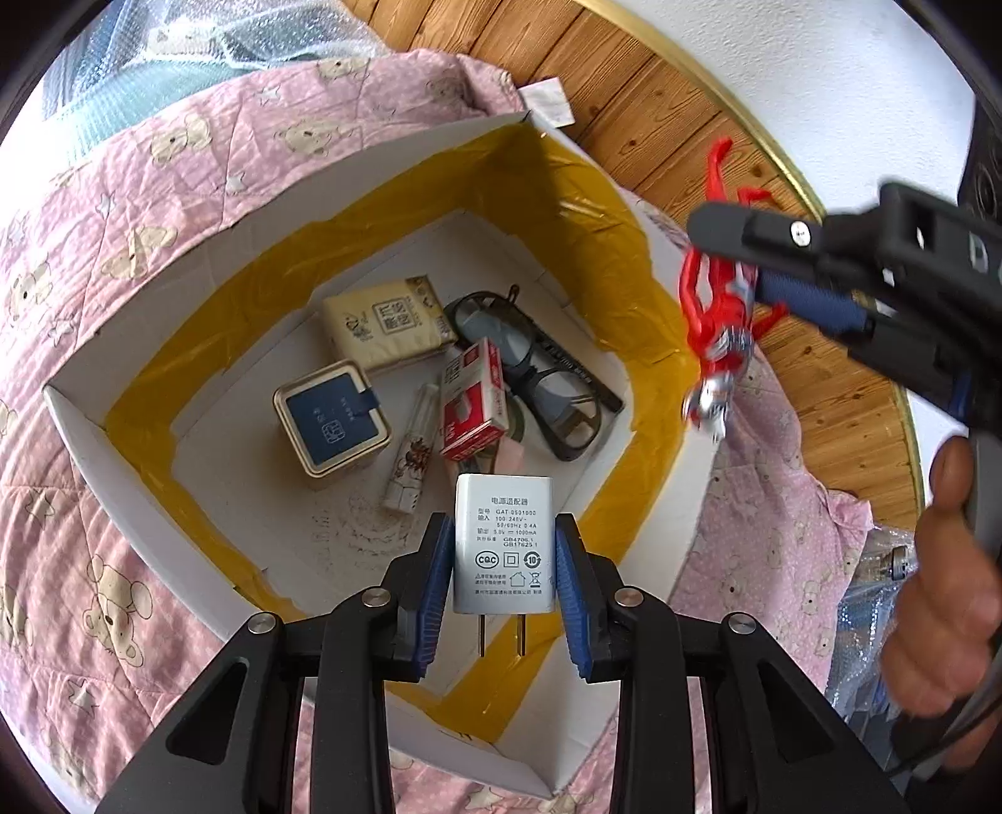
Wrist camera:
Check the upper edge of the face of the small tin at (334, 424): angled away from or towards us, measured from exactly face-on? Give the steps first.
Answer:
Normal (right, down, forward): (0.48, -0.30, -0.83)
Result: away
